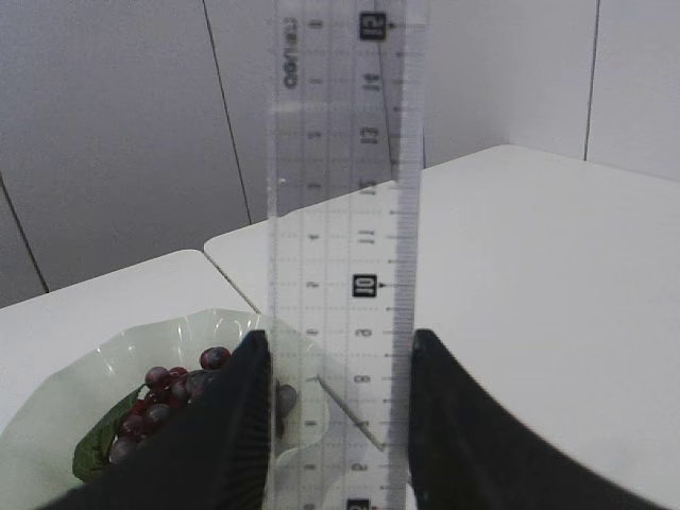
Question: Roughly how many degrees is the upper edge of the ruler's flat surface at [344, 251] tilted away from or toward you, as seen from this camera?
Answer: 9° toward me.

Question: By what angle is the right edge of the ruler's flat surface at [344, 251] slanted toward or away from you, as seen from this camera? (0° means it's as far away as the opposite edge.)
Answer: 0°.

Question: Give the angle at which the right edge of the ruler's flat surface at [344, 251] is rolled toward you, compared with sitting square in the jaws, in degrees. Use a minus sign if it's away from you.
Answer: 1

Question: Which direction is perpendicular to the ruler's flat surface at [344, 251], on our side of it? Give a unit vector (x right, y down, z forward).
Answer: [0.00, 0.16, -0.99]

